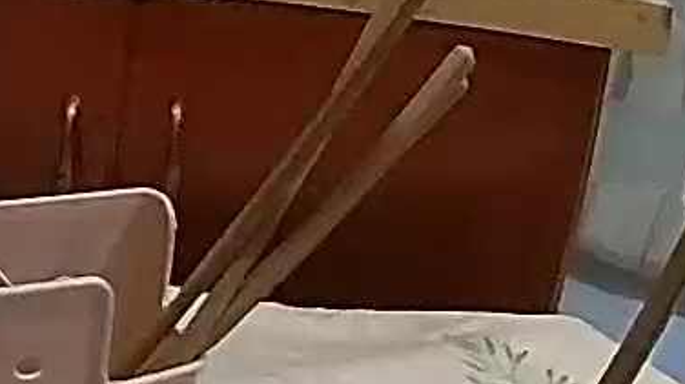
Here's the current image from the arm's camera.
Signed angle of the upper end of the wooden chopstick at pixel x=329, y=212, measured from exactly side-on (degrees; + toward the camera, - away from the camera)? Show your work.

Ends: upper x=477, y=55; lower x=172, y=361
Axis, lower to upper (right, down, forward): (0.72, -0.68, -0.15)
Result: 10

